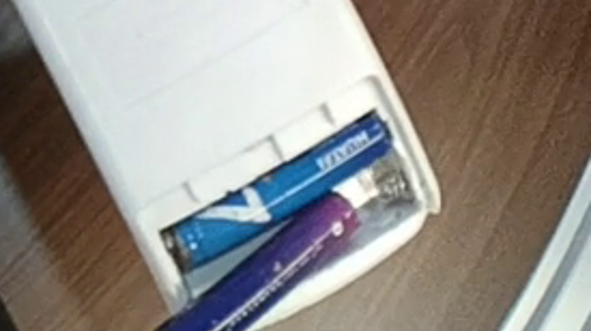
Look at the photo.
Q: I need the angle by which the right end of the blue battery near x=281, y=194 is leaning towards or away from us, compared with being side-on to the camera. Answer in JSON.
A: {"direction": "away", "degrees": 6}
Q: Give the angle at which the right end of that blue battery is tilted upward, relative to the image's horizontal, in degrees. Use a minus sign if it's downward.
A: 30
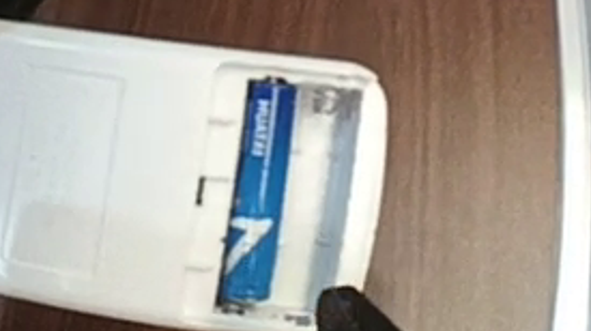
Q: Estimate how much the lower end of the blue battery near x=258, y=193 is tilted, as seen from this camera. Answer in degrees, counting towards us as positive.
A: -6
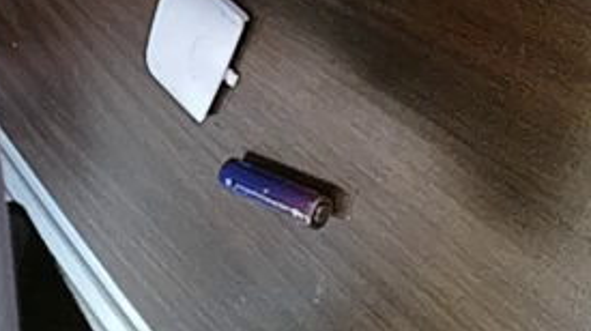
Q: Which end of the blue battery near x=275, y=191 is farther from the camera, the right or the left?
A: left
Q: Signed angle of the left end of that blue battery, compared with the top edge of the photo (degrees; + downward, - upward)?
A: -23
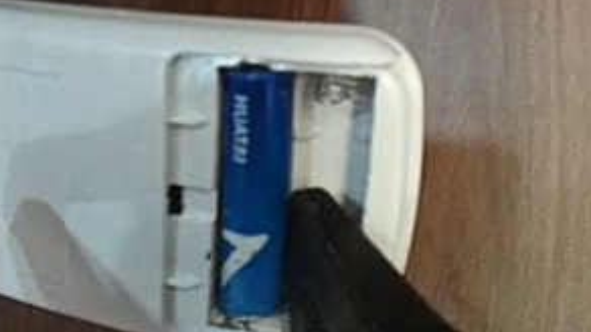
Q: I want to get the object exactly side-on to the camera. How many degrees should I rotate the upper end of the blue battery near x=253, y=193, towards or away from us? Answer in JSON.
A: {"turn": "away", "degrees": 29}
